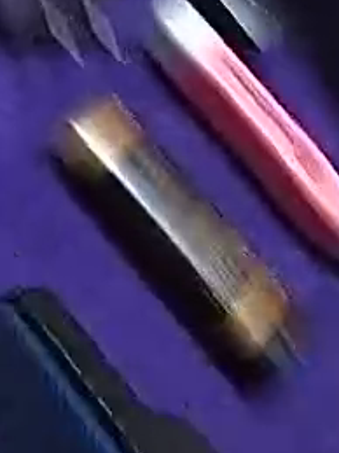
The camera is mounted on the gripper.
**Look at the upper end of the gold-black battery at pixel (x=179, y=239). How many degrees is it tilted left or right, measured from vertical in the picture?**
40 deg left

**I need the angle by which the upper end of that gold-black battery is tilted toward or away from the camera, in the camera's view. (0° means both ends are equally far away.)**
7 deg toward the camera

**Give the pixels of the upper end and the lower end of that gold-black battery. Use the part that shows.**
(x=72, y=114) and (x=281, y=367)

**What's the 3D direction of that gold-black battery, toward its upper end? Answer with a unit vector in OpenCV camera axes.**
x=-0.67, y=-0.74, z=-0.11

